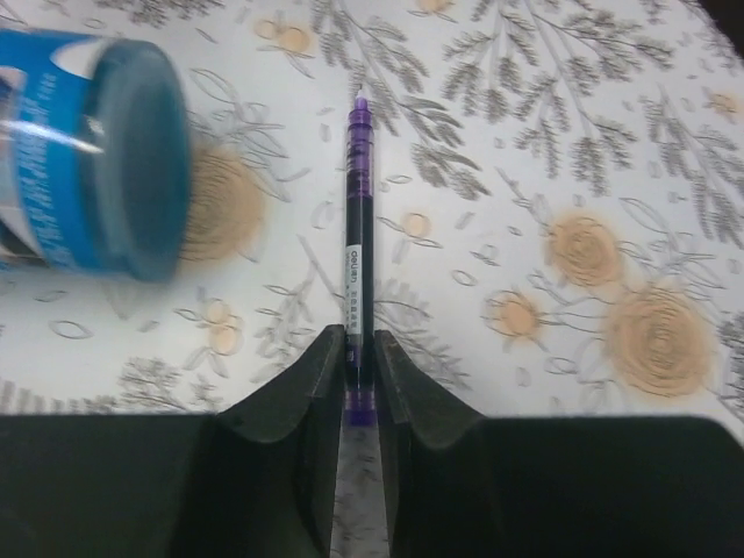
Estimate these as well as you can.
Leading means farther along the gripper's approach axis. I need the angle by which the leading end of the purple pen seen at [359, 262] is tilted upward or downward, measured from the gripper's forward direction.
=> Up by 27°
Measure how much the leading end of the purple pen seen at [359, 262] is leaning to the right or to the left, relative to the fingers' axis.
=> 0°
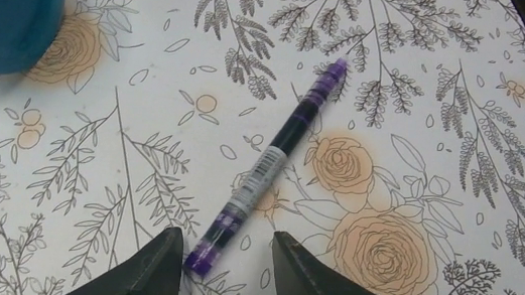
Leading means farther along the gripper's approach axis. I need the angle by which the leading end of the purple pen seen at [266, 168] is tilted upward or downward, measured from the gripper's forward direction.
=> Up by 16°
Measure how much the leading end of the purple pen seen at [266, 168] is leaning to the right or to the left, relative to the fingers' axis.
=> Right by 34°
